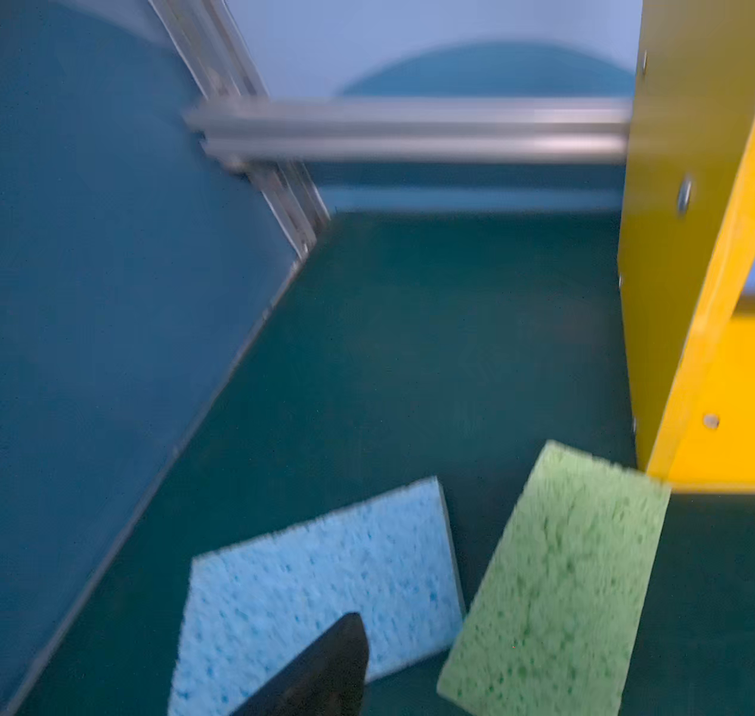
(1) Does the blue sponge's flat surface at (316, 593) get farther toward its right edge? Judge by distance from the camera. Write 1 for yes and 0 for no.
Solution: 0
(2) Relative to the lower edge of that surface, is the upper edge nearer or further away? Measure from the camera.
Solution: further away
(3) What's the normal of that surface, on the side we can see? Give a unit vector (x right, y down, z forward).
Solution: (-0.34, -0.66, -0.67)
